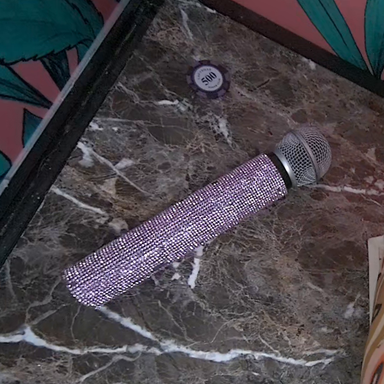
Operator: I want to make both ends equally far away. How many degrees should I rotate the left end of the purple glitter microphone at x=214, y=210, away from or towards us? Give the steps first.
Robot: Ends: left x=72, y=295; right x=327, y=142
Axis, right to left (right, down, forward): (-0.85, 0.53, 0.01)
Result: Turn it 1° away from us
